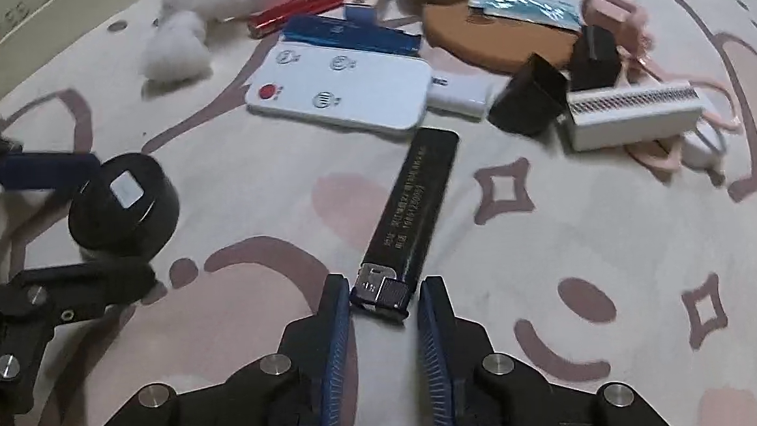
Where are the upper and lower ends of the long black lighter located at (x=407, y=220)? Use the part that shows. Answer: (x=441, y=128) and (x=372, y=312)
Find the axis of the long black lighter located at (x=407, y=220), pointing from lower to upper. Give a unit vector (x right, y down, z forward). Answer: [0.34, -0.80, 0.50]
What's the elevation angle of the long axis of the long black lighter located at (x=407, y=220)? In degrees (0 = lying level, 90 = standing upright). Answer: 1°
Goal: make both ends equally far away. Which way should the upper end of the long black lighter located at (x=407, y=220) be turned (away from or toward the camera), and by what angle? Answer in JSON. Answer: {"turn": "toward", "degrees": 33}
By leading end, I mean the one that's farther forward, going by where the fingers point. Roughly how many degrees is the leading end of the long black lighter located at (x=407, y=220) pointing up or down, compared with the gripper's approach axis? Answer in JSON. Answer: {"direction": "up", "degrees": 39}
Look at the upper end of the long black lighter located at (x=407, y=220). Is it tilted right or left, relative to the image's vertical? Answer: right
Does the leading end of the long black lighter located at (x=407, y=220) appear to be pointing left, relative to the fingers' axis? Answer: no
